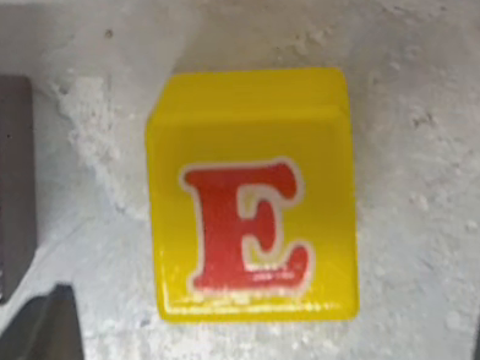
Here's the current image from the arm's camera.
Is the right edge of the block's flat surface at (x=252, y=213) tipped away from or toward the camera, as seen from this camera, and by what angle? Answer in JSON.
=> {"direction": "toward", "degrees": 5}
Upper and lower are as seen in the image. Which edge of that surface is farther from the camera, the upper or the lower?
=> The lower edge.
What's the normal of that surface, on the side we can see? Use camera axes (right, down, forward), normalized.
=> [-0.09, 0.40, -0.91]
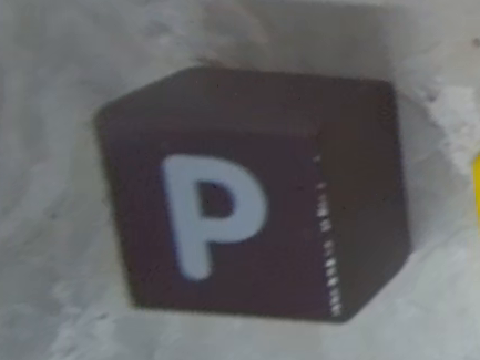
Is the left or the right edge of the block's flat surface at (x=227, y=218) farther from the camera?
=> The left edge.
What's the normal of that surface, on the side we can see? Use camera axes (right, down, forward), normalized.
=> [-0.63, 0.45, -0.64]
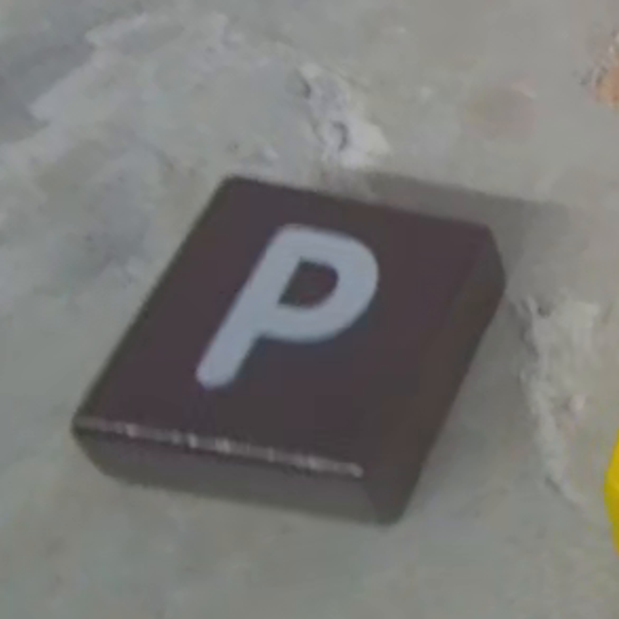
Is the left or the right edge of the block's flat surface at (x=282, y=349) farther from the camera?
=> The left edge.
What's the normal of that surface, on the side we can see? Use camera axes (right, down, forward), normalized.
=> [-0.23, -0.46, -0.86]
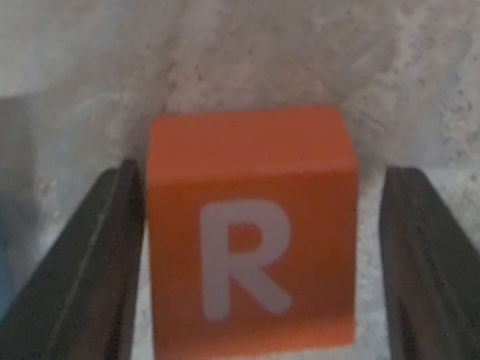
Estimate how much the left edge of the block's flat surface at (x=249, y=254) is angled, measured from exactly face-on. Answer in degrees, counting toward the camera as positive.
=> 7
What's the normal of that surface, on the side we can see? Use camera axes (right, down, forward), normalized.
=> [0.07, 0.57, -0.82]
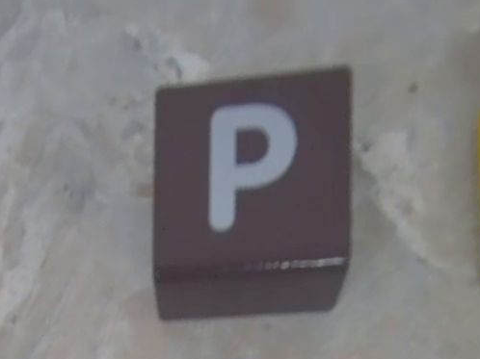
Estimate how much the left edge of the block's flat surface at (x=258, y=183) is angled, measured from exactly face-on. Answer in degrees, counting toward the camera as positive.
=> 2
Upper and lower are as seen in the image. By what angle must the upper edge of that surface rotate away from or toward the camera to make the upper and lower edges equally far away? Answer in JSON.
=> {"turn": "toward", "degrees": 33}
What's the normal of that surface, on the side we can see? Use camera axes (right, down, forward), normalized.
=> [0.01, -0.55, -0.84]
